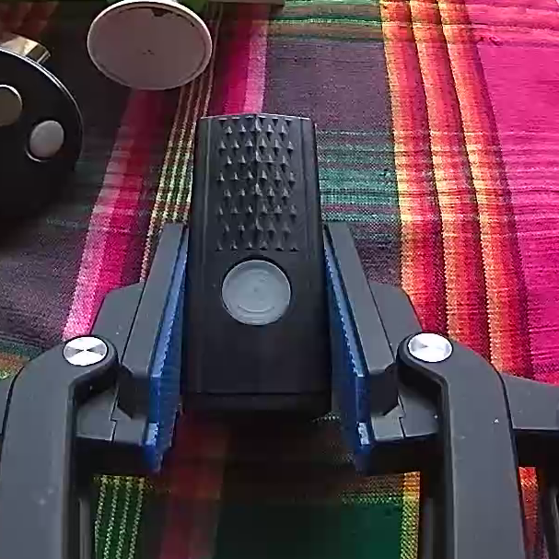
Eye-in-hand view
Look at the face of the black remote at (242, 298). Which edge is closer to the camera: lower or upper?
lower
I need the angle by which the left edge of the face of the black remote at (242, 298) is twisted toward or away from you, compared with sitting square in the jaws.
1 degree away
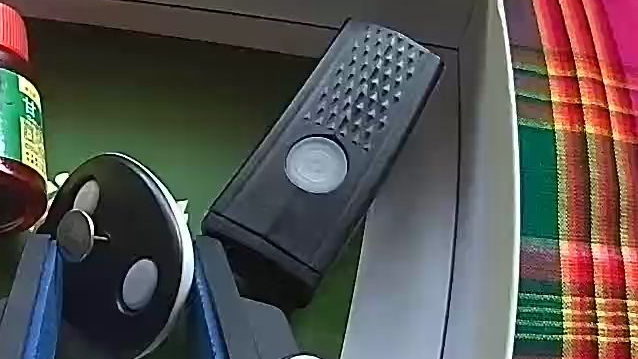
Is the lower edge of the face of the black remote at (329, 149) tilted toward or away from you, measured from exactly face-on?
toward
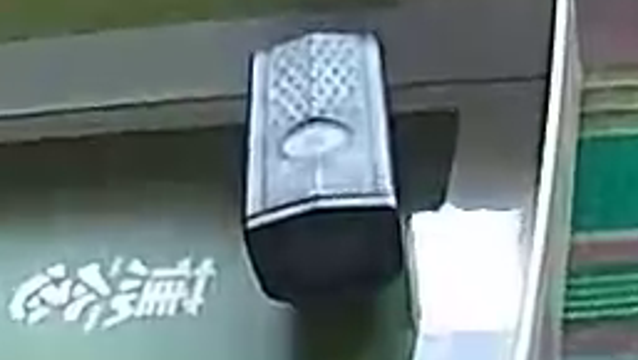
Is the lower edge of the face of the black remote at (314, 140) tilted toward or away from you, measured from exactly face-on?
toward
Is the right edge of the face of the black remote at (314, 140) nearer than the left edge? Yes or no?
yes
